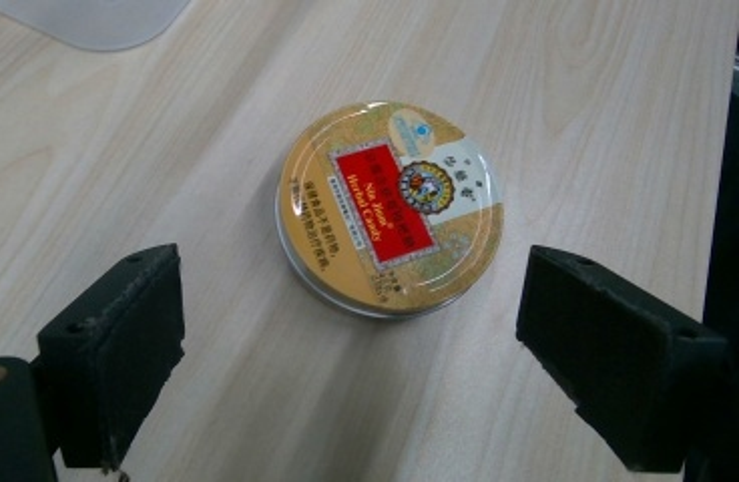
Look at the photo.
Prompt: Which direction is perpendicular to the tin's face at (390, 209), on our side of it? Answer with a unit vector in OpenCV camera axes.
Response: (0.20, -0.34, -0.92)

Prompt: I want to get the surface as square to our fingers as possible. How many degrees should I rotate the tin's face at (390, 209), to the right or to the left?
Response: turn it to the left by 6°

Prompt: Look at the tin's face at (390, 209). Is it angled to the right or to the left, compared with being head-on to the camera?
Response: to the right

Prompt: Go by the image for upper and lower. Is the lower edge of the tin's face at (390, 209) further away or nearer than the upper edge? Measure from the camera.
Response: nearer

